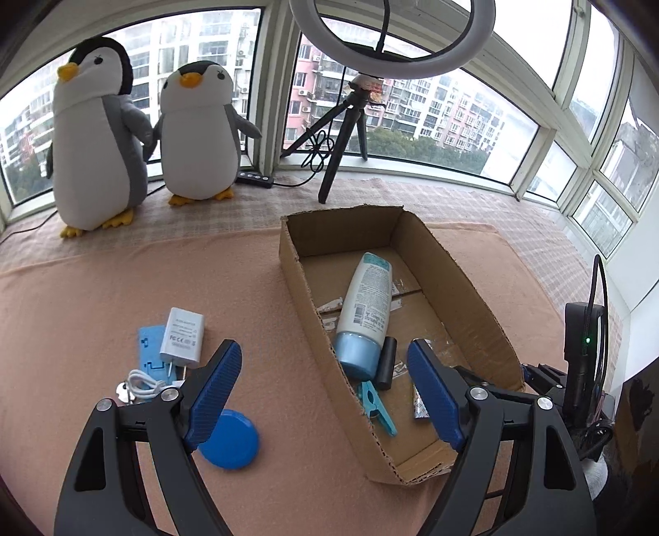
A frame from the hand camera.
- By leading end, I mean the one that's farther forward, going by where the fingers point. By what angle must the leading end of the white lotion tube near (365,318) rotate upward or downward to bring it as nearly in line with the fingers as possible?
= Turn it downward by 32°
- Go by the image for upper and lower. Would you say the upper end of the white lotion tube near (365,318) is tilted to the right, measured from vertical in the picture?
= Yes
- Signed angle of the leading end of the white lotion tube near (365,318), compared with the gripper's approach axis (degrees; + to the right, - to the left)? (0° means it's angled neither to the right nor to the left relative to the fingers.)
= 17
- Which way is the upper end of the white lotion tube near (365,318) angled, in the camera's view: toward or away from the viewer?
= Away from the viewer
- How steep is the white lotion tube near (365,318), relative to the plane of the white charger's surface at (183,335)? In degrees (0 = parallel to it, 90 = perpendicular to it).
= 10°
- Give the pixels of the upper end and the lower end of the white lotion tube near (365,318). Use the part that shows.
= (376,253) and (351,382)
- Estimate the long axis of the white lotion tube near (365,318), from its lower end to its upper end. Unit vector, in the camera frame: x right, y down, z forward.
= (0.24, -0.70, 0.68)
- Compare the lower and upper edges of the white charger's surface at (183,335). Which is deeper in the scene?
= The upper edge
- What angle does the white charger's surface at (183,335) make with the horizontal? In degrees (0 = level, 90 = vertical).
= 18°
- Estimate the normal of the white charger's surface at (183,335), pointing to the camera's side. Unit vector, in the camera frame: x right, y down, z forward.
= (0.49, -0.64, -0.59)
